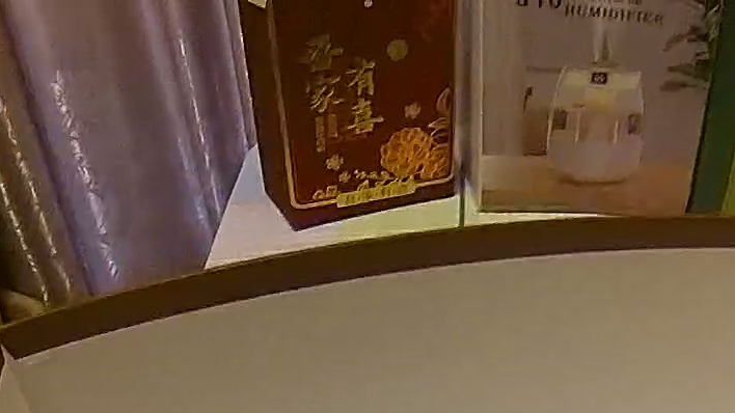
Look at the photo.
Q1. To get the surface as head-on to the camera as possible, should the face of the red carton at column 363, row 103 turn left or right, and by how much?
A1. turn it left by 18 degrees

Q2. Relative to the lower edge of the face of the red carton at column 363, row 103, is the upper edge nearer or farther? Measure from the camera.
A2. nearer

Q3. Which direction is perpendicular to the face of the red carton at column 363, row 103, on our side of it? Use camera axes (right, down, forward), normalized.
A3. [0.30, 0.39, -0.87]

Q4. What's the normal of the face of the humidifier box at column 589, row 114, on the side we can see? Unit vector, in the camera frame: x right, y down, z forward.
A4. [0.03, 0.46, -0.88]

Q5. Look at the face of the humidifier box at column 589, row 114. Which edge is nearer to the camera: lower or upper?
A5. the upper edge

